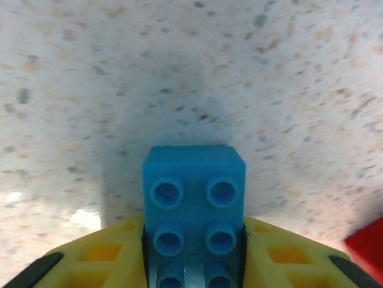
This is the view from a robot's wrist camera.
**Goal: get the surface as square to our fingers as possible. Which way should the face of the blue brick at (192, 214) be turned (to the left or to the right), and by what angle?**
Turn it left by 3 degrees.

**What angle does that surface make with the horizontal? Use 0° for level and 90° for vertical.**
6 degrees.

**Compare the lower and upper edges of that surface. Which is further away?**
Lower.

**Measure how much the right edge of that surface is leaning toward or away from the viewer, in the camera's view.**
Away by 2 degrees.

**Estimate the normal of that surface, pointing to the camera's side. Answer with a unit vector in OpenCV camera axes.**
[0.03, 0.20, -0.98]

